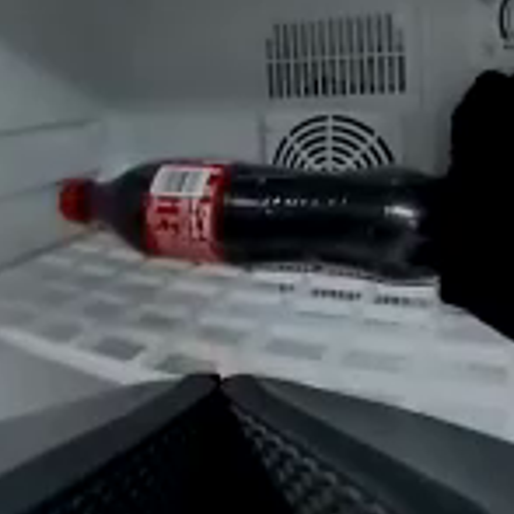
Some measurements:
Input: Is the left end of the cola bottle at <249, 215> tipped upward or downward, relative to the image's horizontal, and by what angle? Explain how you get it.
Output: Ends: left <59, 202>; right <441, 223>
Result: upward by 3°
